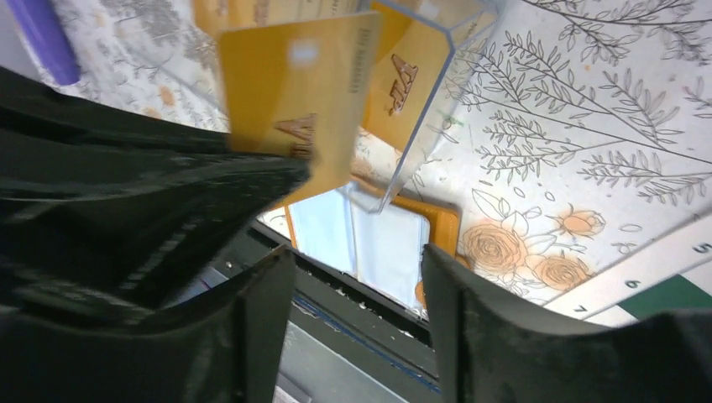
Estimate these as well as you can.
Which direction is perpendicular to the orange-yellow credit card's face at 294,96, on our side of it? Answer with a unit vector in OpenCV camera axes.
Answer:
x=0.56, y=0.61, z=-0.56
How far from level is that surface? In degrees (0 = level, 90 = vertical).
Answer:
67 deg
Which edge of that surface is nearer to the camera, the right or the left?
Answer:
left
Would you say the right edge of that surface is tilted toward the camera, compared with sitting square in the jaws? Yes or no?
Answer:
no
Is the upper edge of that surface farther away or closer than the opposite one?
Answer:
closer
